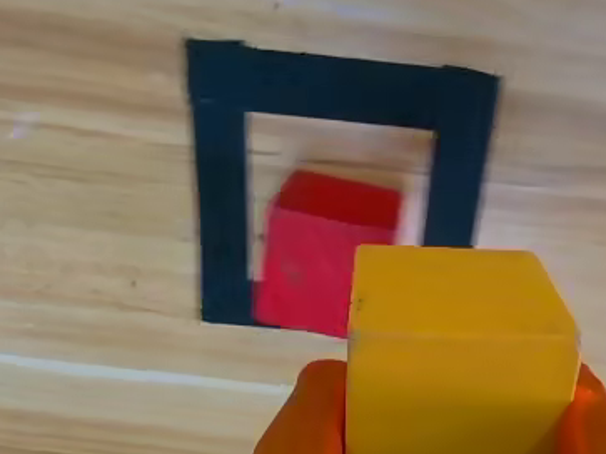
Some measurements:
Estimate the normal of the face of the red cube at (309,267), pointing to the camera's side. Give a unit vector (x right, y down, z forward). x=-0.22, y=0.30, z=-0.93
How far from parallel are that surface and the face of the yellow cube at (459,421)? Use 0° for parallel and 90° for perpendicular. 7 degrees
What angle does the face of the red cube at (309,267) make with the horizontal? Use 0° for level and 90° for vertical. 3 degrees
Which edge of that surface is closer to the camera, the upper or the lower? upper
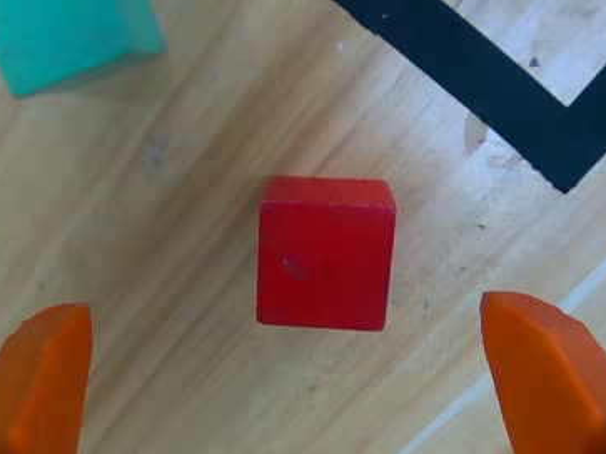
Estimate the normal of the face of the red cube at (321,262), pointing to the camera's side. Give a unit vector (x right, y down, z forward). x=-0.06, y=0.25, z=-0.97
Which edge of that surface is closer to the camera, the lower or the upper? upper
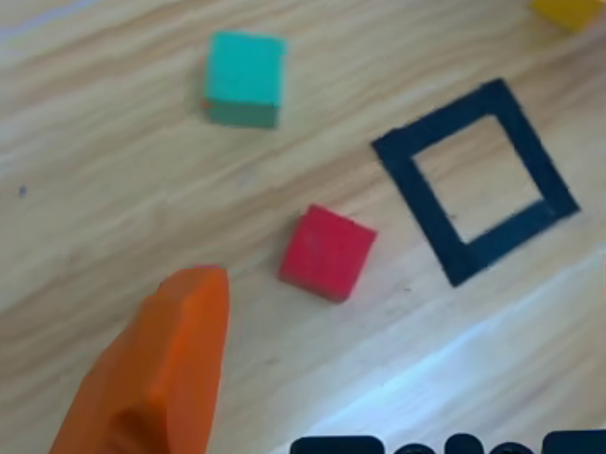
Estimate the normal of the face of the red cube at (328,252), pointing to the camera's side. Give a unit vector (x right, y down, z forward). x=0.03, y=-0.16, z=-0.99
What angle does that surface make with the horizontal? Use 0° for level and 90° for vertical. 3 degrees
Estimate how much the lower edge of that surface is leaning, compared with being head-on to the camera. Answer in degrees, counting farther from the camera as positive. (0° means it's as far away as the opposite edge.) -7
